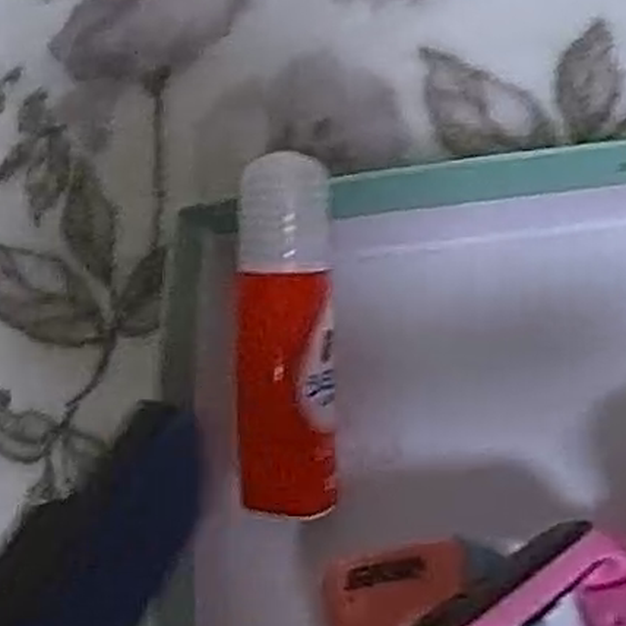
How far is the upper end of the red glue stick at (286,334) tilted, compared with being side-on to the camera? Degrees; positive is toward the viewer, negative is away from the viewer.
3
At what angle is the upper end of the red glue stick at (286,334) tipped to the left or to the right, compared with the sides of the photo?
0 degrees.
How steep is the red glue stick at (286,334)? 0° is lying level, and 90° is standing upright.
19 degrees.
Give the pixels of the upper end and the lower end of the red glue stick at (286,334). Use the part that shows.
(290,151) and (289,517)
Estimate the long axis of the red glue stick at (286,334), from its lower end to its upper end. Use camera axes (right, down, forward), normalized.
[0.02, -1.00, -0.03]
